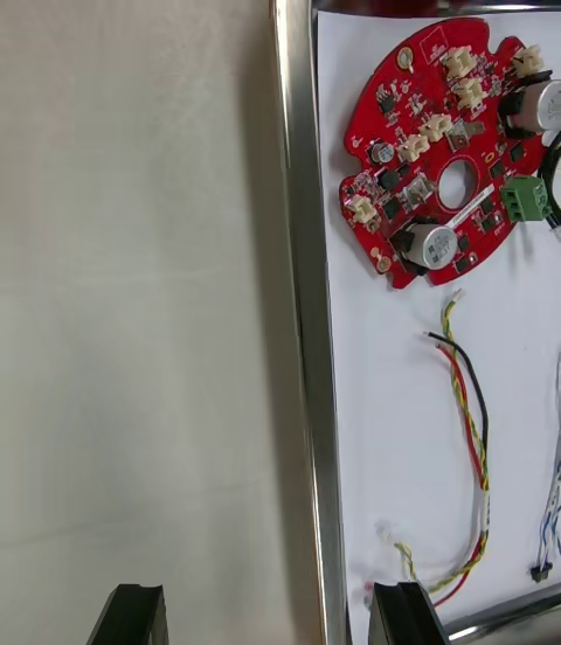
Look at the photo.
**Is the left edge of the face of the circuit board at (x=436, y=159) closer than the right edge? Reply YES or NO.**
YES

